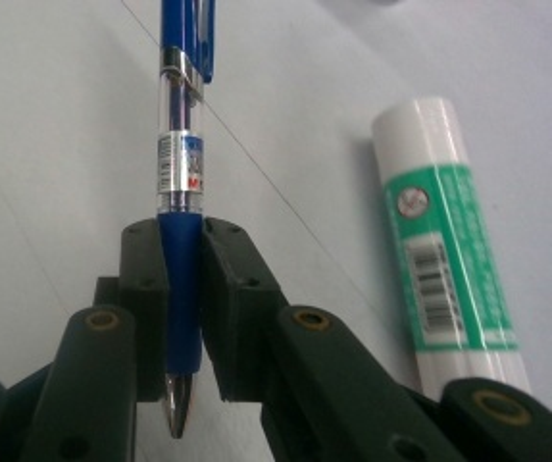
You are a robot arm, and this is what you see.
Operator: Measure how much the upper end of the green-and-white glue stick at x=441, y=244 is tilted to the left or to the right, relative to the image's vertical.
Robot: left by 12 deg
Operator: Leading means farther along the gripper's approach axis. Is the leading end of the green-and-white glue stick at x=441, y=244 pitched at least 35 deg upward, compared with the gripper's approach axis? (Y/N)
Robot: Y
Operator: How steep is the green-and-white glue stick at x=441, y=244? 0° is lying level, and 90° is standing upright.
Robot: 1 deg
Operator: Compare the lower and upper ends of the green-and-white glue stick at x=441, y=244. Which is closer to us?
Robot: lower
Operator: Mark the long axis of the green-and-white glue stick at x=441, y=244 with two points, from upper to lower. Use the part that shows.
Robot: x=411, y=101 and x=474, y=399
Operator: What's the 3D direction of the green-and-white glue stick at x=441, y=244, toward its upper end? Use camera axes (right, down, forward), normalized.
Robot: [-0.09, -0.96, 0.27]
